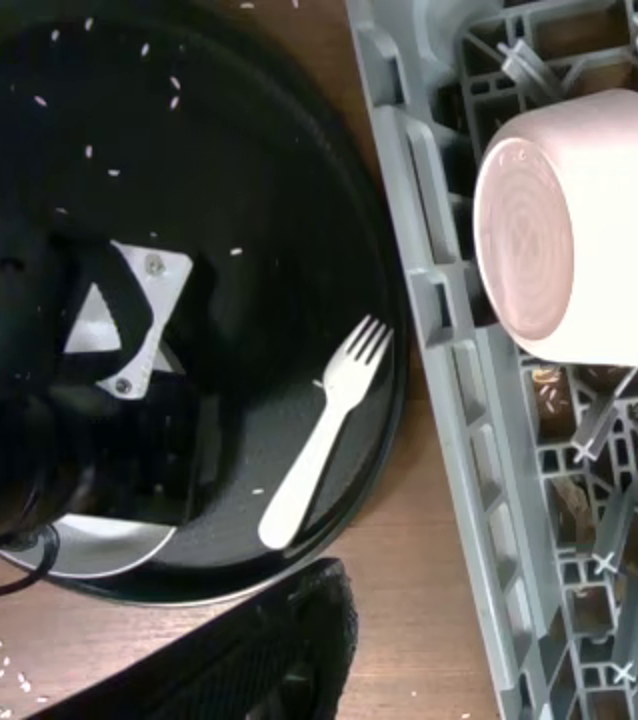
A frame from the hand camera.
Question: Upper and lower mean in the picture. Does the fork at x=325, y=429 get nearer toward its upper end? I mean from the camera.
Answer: Yes.

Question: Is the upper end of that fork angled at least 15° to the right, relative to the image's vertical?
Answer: Yes.

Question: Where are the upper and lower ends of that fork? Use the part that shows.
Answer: x=377, y=320 and x=270, y=548

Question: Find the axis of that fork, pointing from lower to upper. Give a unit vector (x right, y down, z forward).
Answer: x=0.35, y=-0.84, z=-0.42

